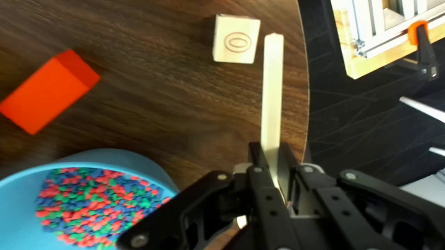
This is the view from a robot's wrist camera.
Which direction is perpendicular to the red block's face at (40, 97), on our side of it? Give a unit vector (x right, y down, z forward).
(0.11, 0.43, -0.90)
